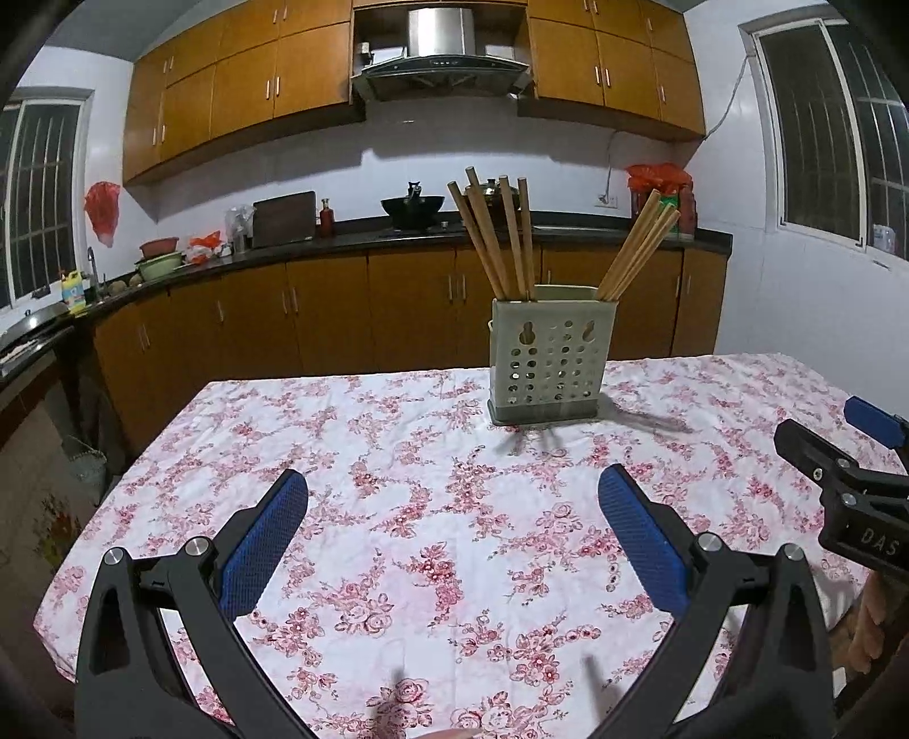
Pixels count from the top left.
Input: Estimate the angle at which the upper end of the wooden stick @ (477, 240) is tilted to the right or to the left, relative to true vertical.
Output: 20 deg left
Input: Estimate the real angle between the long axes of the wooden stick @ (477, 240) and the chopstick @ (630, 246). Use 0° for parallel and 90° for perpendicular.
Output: 42 deg
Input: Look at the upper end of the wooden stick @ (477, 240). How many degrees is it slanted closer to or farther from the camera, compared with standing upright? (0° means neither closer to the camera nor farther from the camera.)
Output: 20 deg closer
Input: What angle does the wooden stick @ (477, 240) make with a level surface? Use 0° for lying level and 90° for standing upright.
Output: 62 deg
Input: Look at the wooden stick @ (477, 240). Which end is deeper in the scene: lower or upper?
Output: Lower
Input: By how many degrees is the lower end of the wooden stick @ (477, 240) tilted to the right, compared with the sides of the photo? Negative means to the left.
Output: 22
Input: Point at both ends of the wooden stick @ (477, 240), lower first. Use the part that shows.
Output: (501, 300) and (451, 181)
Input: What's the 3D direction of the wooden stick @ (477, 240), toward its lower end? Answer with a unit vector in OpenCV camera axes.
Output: (0.37, 0.66, 0.65)
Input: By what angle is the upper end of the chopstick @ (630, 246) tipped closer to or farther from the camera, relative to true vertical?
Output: 3 deg closer
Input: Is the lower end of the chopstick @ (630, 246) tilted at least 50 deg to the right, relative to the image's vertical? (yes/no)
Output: No
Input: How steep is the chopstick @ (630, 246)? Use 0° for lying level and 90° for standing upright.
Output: 64 deg
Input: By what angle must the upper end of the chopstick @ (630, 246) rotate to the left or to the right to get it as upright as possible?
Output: Turn it 26 deg left
